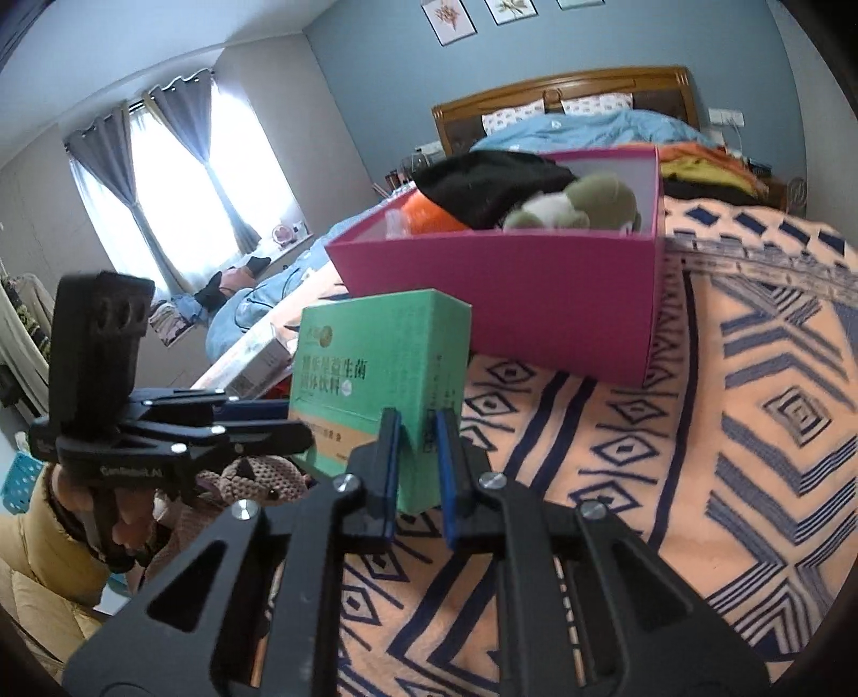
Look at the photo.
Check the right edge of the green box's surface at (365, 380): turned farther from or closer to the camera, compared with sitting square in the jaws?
closer
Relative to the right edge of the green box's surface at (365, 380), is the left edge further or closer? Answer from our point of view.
further
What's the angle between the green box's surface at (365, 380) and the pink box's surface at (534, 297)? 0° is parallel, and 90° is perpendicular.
52 degrees
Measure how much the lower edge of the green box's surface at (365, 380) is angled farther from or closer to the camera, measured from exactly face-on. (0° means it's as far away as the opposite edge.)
closer by 10 degrees
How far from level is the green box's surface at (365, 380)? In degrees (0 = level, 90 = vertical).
37 degrees
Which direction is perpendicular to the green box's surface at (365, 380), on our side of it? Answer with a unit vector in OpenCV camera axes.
x=-0.61, y=-0.18, z=-0.77
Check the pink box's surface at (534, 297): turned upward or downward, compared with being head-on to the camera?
down
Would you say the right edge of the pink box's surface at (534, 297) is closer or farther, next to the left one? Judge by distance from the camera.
closer
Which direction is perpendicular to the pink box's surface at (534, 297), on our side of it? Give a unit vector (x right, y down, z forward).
x=-0.59, y=0.65, z=-0.48
